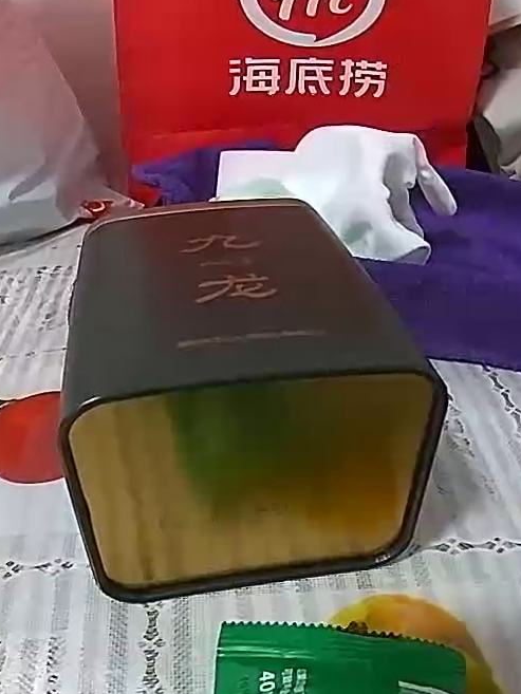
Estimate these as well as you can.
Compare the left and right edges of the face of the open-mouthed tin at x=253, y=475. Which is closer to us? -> Left.
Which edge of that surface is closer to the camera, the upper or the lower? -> Upper.
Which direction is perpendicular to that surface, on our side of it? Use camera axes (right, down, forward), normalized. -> [0.18, 0.50, -0.85]
